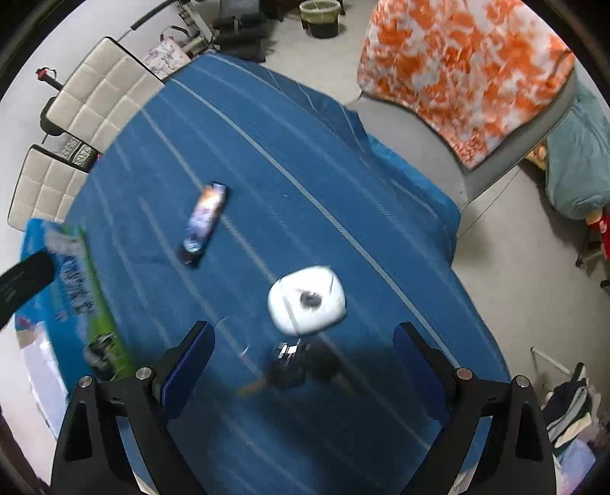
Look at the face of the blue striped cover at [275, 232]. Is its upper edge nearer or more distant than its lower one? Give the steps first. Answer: Normal (right, down, forward): x=-0.17, y=-0.13, z=-0.98
Result: more distant
